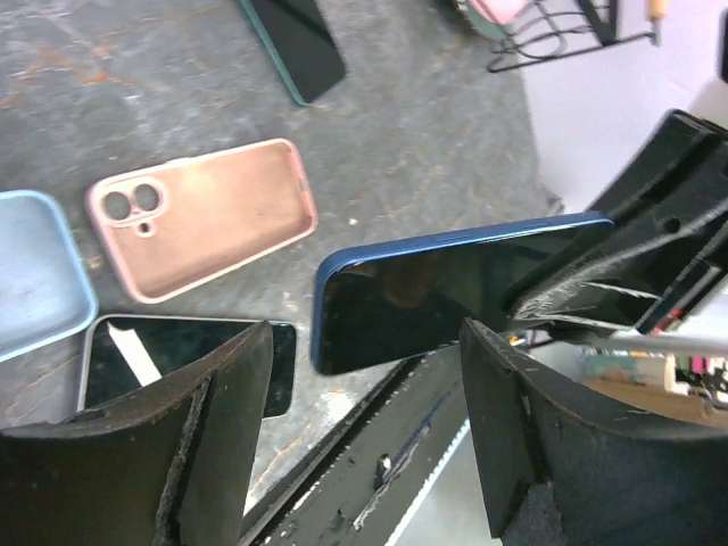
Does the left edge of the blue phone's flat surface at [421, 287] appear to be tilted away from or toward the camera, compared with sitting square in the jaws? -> toward
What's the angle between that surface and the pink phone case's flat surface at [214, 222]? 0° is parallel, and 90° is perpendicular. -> 43°
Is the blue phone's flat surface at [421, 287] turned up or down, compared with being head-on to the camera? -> down
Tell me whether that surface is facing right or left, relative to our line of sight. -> right
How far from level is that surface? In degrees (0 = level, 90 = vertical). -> 44°
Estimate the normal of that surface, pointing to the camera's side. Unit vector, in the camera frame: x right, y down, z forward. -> (0.37, 0.62, -0.69)
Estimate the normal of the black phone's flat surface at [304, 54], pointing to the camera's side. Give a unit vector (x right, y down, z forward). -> (0.73, -0.02, -0.68)
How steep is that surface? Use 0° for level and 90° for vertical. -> 1°
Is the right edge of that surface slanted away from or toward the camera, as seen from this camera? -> away
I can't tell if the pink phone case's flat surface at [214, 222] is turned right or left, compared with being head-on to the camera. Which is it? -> right
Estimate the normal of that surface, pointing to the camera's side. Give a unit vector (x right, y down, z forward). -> (0.73, -0.03, -0.68)
